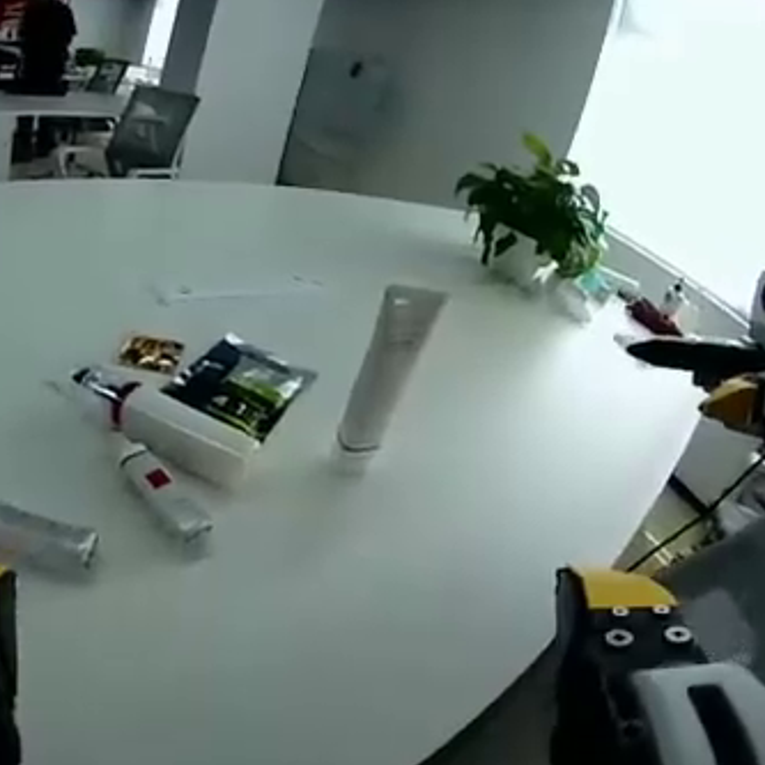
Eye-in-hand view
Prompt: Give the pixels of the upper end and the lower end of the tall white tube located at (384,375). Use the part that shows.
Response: (419,283) and (346,466)

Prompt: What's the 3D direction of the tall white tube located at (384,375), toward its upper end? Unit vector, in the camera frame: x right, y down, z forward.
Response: (0.33, -0.82, -0.48)

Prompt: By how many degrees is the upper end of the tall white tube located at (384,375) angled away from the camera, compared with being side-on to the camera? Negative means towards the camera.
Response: -29

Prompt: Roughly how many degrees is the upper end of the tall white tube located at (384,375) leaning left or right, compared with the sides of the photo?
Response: Right by 22 deg.

